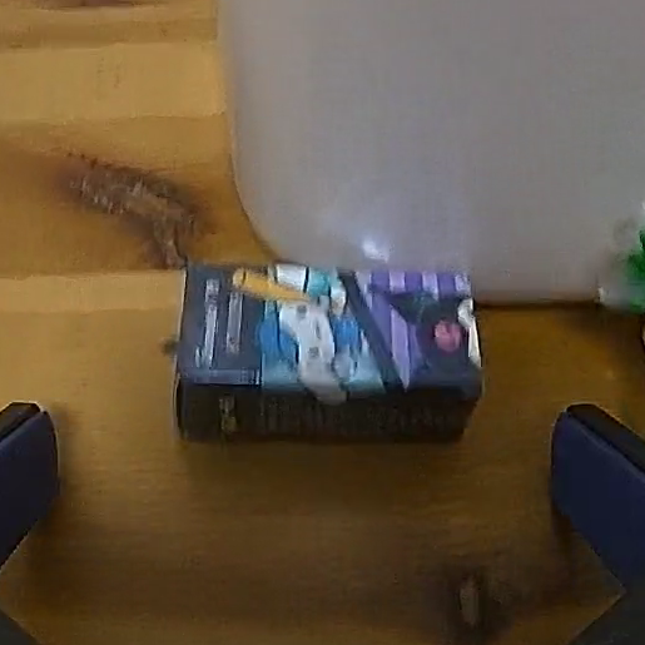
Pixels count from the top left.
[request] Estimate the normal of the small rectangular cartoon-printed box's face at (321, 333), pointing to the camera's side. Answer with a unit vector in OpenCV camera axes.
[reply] x=0.04, y=-0.52, z=-0.85
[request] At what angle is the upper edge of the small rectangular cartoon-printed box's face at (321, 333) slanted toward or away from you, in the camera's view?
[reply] away by 31°
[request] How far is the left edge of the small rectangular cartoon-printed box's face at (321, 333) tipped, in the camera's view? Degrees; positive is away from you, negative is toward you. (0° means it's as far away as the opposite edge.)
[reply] -2
